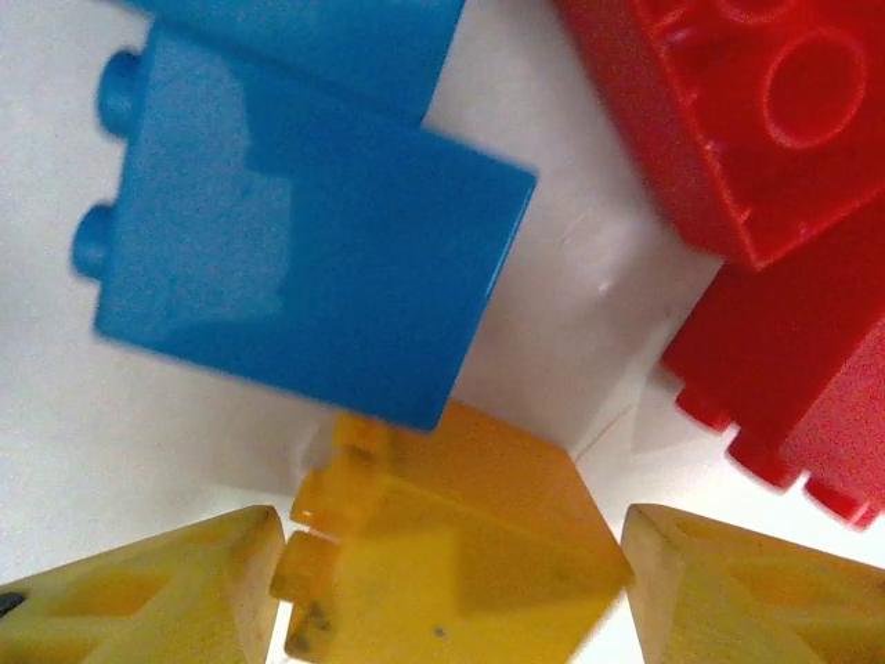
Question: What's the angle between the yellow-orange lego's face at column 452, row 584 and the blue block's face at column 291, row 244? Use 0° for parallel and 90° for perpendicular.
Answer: 5°.

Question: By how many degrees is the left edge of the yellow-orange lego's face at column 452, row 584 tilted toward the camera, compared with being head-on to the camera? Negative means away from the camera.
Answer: 4

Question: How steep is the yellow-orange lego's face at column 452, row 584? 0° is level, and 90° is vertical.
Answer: 5°.

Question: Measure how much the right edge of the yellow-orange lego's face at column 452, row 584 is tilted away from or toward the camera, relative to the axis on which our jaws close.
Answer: Away by 3°.

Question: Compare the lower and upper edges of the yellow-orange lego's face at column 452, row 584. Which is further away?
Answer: Lower.

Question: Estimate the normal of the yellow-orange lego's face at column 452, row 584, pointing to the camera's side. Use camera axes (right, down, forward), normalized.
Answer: [0.04, 0.26, -0.96]

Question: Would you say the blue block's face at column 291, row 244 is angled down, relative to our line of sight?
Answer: Yes.

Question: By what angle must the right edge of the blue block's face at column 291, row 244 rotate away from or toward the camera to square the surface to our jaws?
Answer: Turn it toward the camera by 6°.

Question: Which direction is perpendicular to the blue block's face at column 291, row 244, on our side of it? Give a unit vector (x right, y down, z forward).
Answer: [0.09, 0.34, -0.94]

